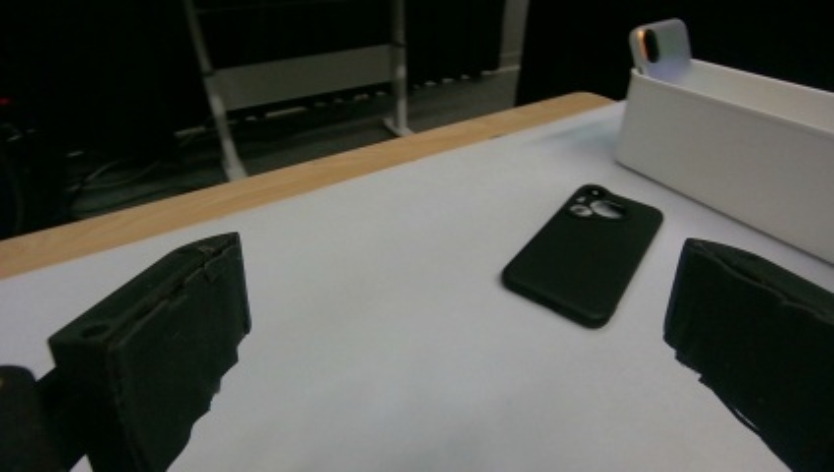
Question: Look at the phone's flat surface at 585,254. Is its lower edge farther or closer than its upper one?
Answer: Closer

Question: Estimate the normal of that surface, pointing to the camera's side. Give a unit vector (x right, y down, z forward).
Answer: x=0.03, y=-0.78, z=-0.62

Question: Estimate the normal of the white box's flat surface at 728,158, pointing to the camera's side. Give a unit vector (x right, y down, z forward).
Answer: x=-0.83, y=0.39, z=-0.40

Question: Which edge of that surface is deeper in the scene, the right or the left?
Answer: Left

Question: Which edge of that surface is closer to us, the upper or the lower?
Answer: Upper

